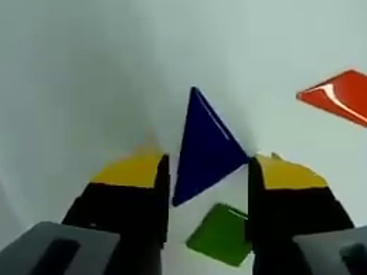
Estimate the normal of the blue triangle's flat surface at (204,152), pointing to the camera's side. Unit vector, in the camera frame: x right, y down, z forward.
(-0.08, 0.27, -0.96)
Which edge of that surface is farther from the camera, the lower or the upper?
The lower edge.
